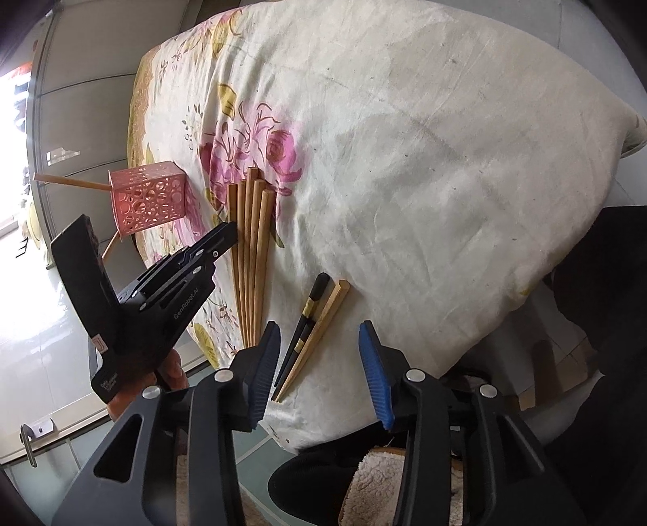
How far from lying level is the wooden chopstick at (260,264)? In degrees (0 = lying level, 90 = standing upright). 0°
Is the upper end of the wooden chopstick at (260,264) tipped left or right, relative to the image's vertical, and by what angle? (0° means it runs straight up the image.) Right by 5°
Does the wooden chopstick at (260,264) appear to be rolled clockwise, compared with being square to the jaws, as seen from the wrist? Yes
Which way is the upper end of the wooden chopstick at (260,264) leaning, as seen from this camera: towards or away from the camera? Towards
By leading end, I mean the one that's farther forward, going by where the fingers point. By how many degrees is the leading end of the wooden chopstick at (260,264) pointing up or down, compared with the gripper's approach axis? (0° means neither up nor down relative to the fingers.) Down by 69°
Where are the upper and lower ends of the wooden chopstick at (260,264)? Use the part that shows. (268,189) and (256,340)
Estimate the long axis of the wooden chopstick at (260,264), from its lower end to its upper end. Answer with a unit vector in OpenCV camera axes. [0.21, -0.81, -0.55]
